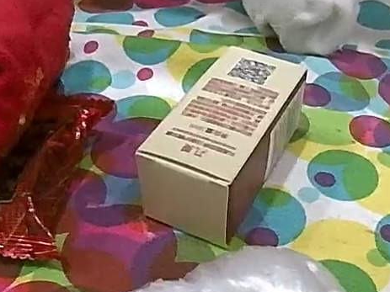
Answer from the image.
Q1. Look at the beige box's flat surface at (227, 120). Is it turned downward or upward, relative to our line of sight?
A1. upward

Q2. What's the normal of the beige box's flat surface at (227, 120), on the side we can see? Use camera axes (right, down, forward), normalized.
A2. x=-0.01, y=-0.72, z=-0.69

